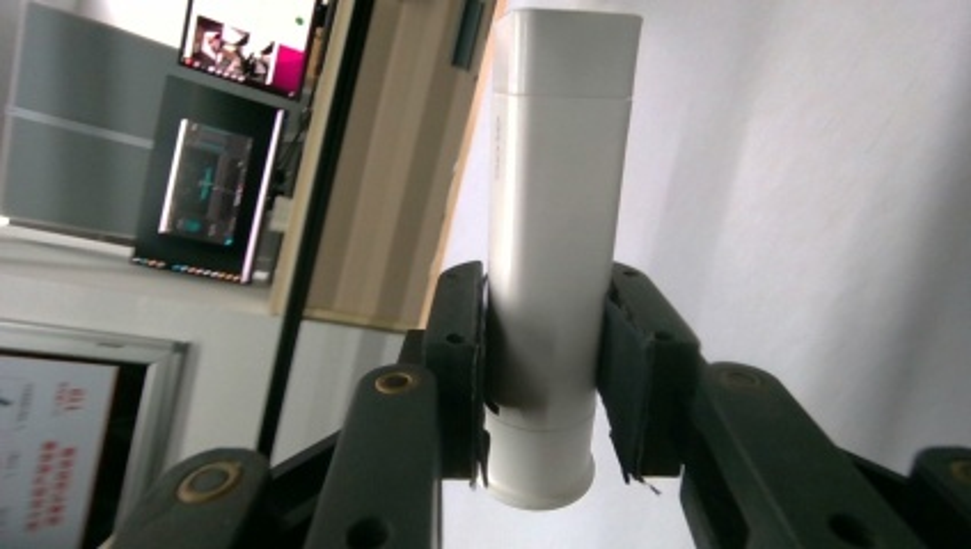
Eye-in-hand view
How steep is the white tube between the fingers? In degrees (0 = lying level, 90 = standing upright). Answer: 14 deg.
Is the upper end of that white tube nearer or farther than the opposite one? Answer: Nearer.
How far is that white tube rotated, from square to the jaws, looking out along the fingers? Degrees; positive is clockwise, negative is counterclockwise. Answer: 3
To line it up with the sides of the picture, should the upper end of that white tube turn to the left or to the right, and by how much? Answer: Turn it to the left by 6 deg.
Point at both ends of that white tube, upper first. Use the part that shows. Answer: (575, 11) and (527, 508)
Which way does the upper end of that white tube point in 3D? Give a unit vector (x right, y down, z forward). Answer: (0.05, -0.95, -0.31)
